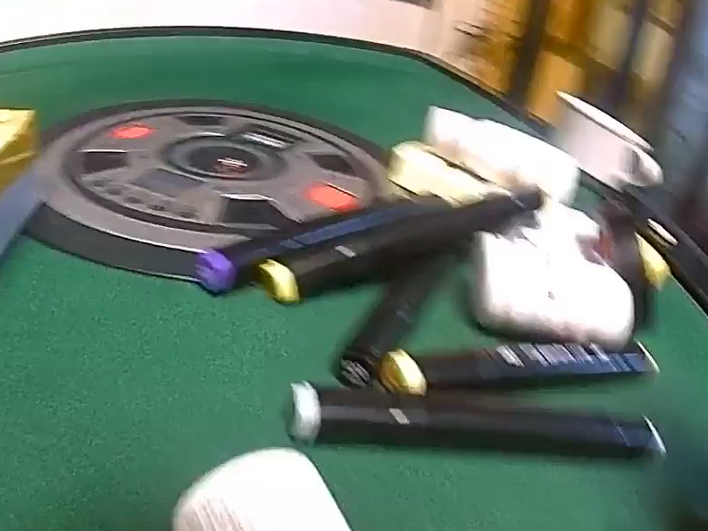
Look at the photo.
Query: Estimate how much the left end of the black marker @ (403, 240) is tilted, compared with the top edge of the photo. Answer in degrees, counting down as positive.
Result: 19
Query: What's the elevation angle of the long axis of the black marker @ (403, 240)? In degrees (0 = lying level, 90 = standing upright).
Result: 9 degrees
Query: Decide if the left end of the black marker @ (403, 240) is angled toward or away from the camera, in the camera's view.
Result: toward
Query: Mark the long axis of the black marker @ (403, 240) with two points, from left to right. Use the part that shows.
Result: (263, 293) and (544, 196)
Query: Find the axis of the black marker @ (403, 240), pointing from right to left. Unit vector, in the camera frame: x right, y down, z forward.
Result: [-0.75, 0.30, -0.59]
